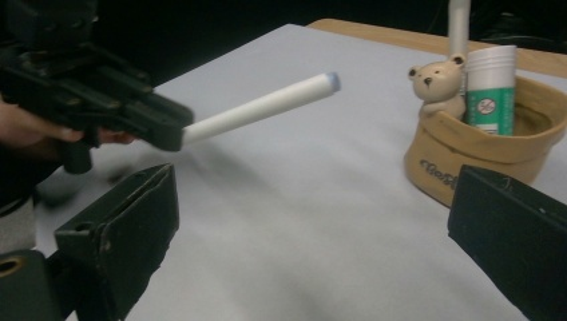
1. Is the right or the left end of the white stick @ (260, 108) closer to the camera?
The right end
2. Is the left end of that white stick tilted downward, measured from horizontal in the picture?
Yes
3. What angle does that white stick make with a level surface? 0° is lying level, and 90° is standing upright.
19 deg
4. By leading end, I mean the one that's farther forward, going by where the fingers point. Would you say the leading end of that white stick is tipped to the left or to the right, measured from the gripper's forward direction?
To the left
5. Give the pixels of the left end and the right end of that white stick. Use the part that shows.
(181, 137) and (339, 80)
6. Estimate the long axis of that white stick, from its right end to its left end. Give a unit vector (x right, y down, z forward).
(-0.83, 0.20, 0.52)
